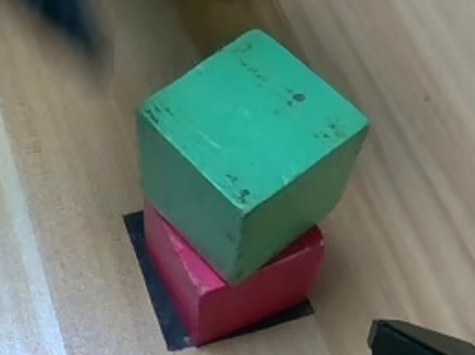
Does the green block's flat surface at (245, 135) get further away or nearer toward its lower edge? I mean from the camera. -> Nearer
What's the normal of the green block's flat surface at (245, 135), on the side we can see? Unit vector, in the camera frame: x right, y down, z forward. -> x=0.07, y=-0.56, z=-0.82
